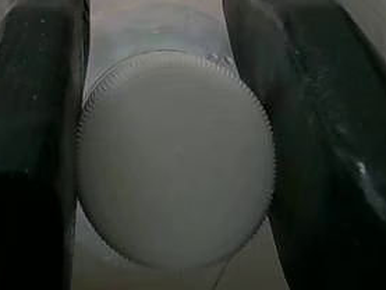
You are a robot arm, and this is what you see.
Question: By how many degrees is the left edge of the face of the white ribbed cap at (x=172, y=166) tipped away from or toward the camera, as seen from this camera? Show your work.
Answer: Normal (right, down, forward): (0.11, 0.20, -0.97)
Result: toward the camera by 5°

